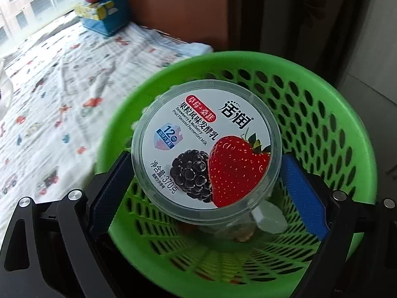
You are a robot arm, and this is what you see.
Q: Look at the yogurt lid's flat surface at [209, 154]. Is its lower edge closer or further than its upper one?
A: Closer.
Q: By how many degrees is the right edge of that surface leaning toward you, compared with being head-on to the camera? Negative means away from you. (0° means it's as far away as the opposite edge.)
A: 4
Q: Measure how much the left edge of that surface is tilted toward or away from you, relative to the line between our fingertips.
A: Away from me by 5°.
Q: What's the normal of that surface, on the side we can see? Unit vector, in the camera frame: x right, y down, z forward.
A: (-0.12, -0.29, -0.95)
